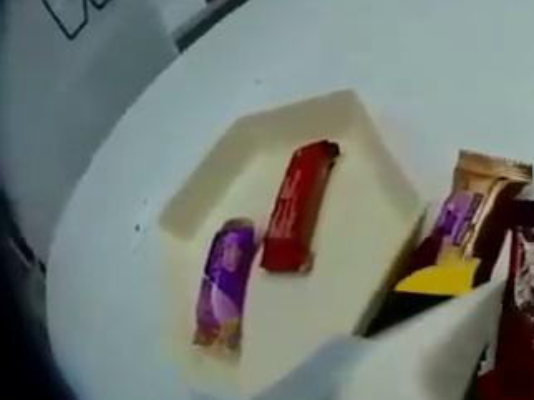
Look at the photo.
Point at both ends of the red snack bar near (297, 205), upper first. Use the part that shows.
(319, 135) and (281, 276)
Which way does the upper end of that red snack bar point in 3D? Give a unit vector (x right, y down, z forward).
[0.33, -0.85, 0.40]
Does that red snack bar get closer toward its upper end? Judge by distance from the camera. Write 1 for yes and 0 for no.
0
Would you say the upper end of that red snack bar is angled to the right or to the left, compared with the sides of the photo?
to the right
